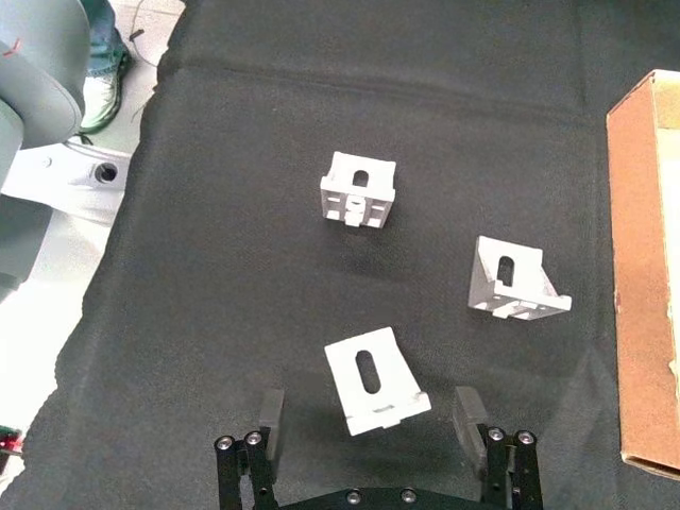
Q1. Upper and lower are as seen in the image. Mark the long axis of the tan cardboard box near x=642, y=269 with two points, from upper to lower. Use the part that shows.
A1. x=639, y=74 and x=645, y=471

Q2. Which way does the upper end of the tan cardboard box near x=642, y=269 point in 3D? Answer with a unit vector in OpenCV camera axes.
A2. [0.14, -0.96, 0.22]

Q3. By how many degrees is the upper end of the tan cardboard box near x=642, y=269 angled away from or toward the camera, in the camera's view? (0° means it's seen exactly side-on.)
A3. away by 16°

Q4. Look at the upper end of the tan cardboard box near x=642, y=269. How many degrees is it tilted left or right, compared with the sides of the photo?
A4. left by 1°

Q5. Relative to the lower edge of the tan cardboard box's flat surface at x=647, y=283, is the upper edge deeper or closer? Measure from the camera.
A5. deeper

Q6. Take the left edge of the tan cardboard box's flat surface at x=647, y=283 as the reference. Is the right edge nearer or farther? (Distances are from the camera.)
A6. nearer

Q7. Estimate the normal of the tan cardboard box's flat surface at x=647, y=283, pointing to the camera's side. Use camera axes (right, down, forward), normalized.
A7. [-0.99, -0.13, 0.02]

